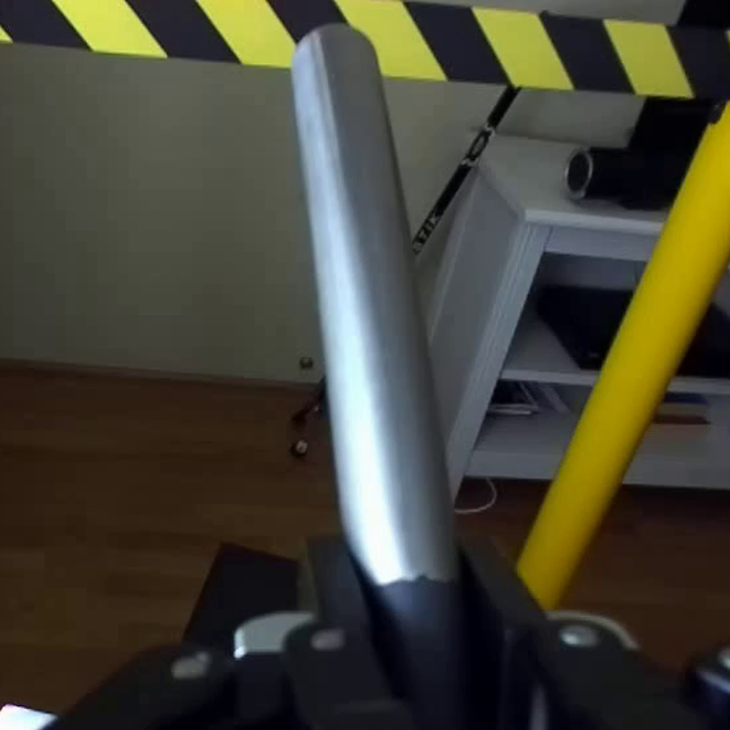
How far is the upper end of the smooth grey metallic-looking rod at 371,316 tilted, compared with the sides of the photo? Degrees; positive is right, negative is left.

-8

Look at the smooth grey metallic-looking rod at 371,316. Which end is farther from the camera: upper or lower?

The upper end.

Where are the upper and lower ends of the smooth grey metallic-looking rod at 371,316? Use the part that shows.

332,25 and 408,585

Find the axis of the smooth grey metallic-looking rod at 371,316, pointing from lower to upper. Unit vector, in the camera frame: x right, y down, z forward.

[-0.13, -0.91, 0.39]

